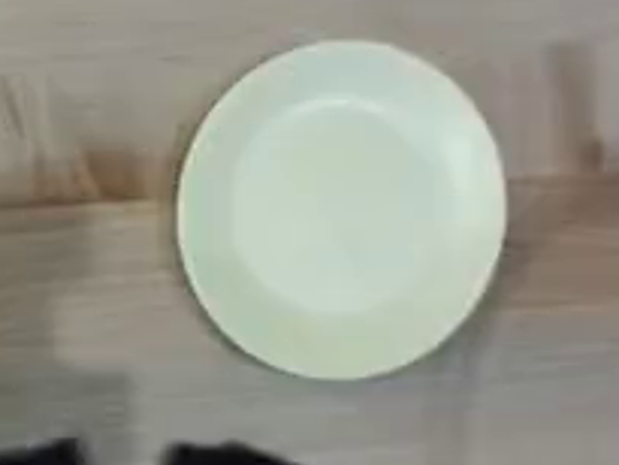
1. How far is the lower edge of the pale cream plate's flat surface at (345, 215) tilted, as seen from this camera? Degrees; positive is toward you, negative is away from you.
4
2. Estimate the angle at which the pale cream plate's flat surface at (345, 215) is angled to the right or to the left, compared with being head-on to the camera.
right by 25°
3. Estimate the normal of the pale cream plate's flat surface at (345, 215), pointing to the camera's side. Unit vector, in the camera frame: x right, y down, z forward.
x=0.40, y=-0.05, z=-0.91
